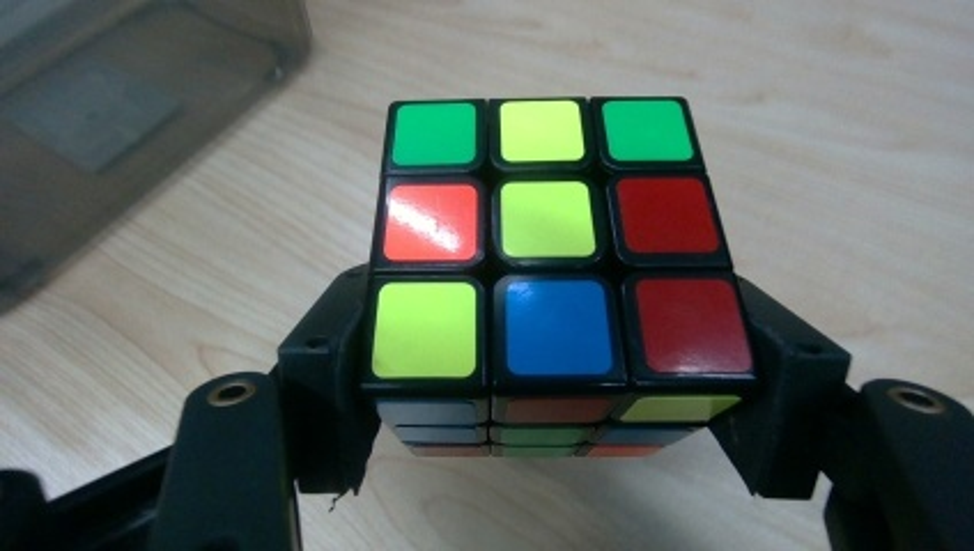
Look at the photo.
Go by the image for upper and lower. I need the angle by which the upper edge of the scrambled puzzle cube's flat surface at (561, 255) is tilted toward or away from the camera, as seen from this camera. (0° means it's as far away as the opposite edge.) away by 30°
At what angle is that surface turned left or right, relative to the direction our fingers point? left by 3°
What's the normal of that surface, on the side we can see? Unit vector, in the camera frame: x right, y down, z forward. (-0.02, -0.46, -0.89)
